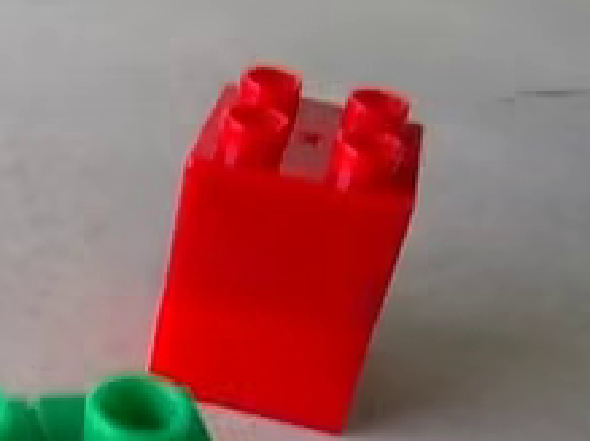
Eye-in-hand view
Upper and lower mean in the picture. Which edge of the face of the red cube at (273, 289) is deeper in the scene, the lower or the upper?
the lower edge
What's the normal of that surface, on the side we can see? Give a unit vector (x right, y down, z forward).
(-0.11, 0.34, -0.93)
